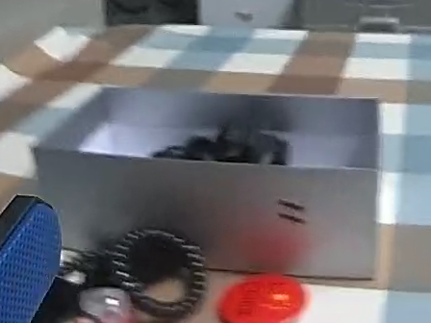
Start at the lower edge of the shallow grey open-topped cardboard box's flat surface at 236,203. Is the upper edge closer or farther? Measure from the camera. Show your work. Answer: Normal (right, down, forward): [-0.26, 0.44, -0.86]
Result: closer
